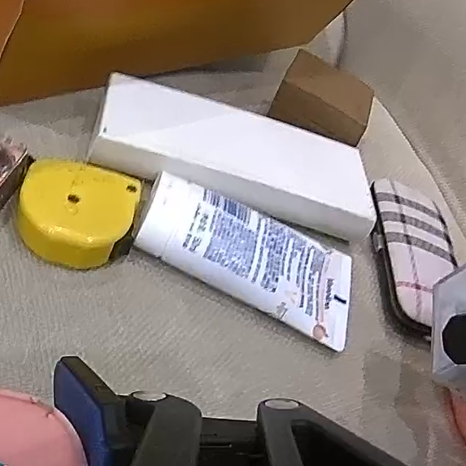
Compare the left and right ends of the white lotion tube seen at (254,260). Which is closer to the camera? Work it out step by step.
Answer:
Ends: right (360,316); left (146,206)
Axis, left to right (right, down, forward): (0.85, 0.42, 0.33)
Result: the left end
